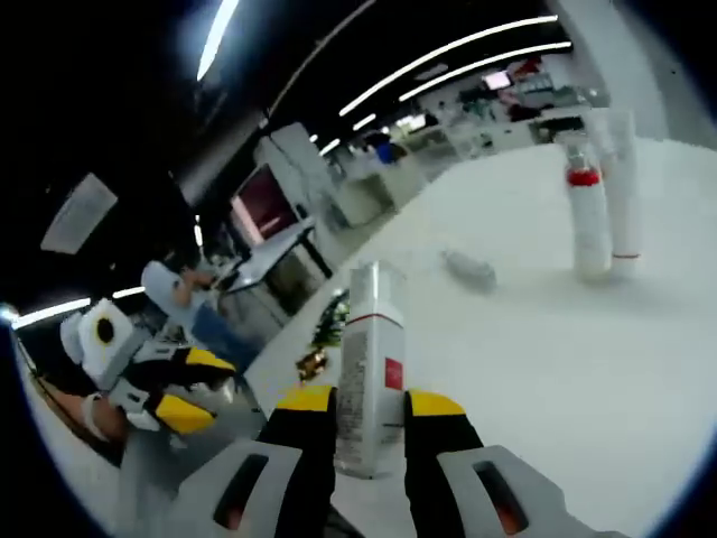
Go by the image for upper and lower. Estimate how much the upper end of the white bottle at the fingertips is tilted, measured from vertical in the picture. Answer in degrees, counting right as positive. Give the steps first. Ends: upper [378, 261]; lower [366, 478]
Result: 3
